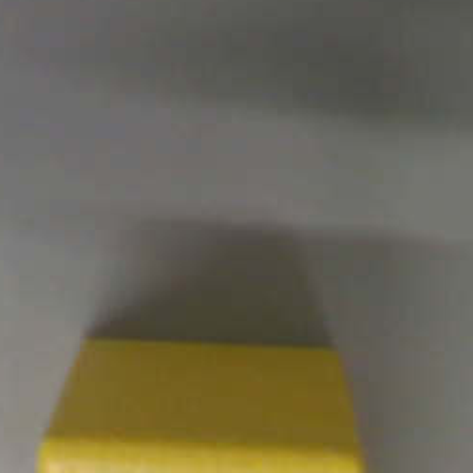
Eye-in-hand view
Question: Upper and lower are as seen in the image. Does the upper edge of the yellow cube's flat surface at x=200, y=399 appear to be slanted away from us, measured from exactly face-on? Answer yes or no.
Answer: yes

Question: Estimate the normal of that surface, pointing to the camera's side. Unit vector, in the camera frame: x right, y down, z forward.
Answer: (0.03, -0.97, -0.25)

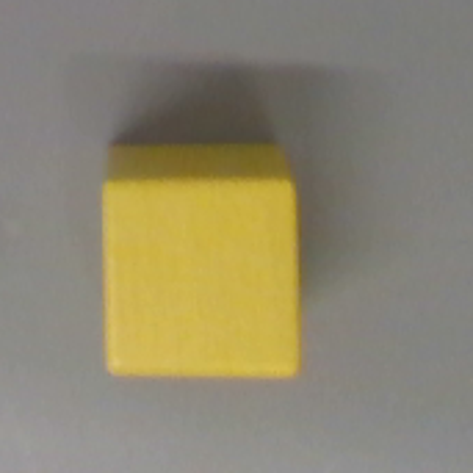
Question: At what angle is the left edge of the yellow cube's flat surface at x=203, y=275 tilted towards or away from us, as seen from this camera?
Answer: towards us by 3 degrees

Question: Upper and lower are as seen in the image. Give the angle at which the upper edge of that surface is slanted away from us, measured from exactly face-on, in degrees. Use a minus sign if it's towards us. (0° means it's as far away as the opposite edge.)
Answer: -15

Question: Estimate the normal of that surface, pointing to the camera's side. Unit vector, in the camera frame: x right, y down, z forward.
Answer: (0.08, 0.23, -0.97)

